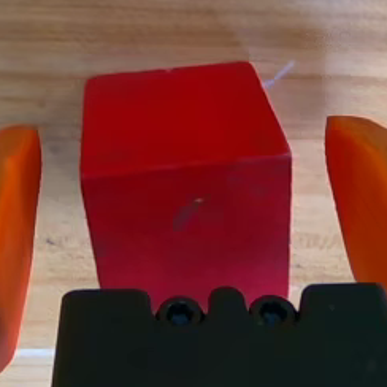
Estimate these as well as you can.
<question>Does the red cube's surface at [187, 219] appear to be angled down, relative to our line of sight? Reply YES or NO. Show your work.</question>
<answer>Normal (right, down, forward): (0.12, 0.58, -0.80)
Result: YES</answer>
